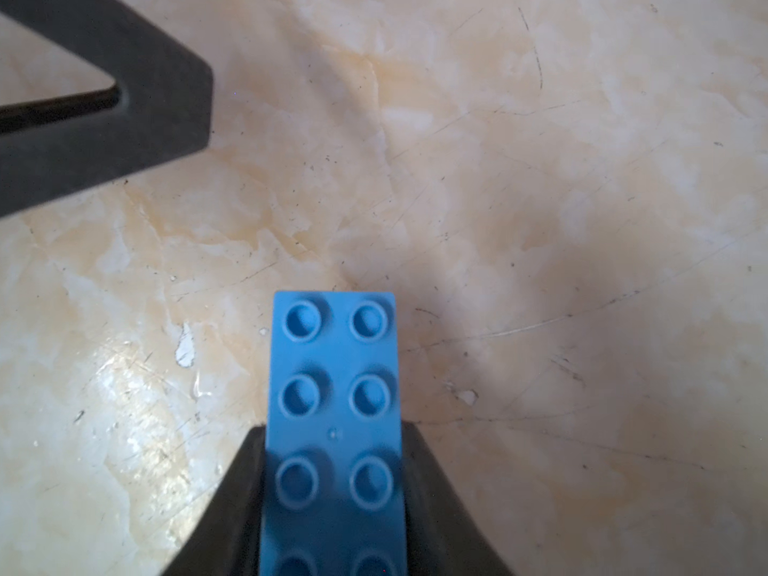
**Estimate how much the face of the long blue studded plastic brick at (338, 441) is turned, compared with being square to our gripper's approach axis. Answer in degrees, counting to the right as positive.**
3

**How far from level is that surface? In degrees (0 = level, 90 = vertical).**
1 degree.

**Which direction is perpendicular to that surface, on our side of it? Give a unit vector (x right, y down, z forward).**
[0.18, -0.16, -0.97]

